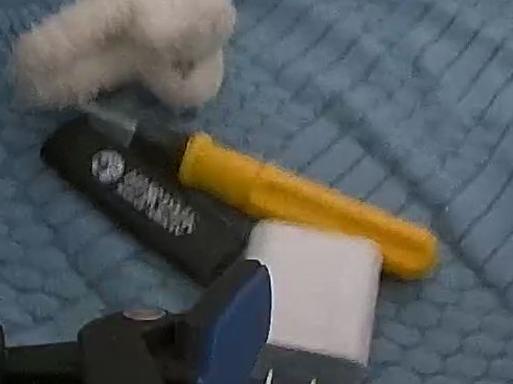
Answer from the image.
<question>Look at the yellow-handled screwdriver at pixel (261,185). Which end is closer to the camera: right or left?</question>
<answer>right</answer>
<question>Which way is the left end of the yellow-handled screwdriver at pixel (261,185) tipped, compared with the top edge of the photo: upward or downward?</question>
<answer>up</answer>
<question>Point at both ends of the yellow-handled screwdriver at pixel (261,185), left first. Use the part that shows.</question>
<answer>(85,113) and (439,253)</answer>
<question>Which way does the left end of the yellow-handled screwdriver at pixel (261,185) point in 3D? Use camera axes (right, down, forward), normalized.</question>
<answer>[-0.90, -0.35, 0.25]</answer>
